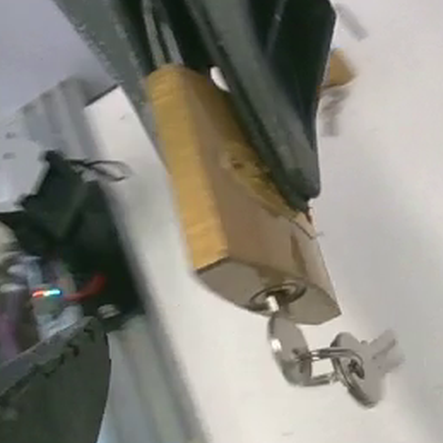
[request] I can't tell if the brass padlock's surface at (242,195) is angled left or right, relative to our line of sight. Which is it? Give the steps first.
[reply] Normal (right, down, forward): (0.76, -0.44, -0.48)
Result: right
